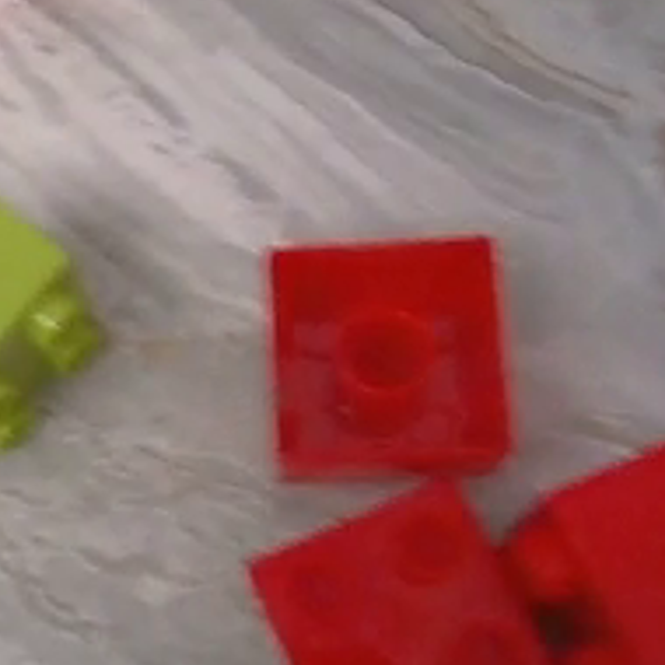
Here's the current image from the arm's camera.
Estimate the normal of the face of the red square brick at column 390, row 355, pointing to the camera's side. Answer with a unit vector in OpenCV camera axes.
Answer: [0.01, -0.21, -0.98]
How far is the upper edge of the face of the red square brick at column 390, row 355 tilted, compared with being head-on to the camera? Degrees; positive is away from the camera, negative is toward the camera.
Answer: 11
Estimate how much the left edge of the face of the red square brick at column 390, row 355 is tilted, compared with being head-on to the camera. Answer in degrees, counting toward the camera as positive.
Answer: 3
